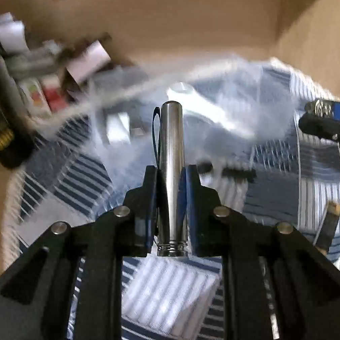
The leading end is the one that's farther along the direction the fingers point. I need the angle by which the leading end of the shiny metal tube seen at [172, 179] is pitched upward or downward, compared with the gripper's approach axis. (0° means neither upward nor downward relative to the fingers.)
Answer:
up by 38 degrees
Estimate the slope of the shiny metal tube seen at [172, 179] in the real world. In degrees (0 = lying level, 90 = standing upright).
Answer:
13 degrees
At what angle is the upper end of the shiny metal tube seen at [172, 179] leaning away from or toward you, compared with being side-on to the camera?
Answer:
away by 24 degrees
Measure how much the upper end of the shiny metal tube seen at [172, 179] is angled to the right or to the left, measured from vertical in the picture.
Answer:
0 degrees
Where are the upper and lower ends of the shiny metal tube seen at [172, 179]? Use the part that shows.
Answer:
[171, 101] and [172, 256]
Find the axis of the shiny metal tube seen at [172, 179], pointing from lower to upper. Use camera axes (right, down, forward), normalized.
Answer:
(0.00, -0.92, 0.40)
